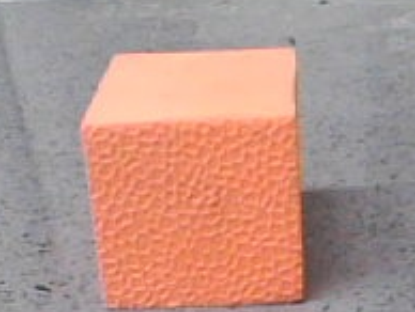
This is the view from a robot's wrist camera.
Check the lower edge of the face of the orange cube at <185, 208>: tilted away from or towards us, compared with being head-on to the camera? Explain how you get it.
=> Normal (right, down, forward): (-0.06, 0.38, -0.92)
Result: Away from us
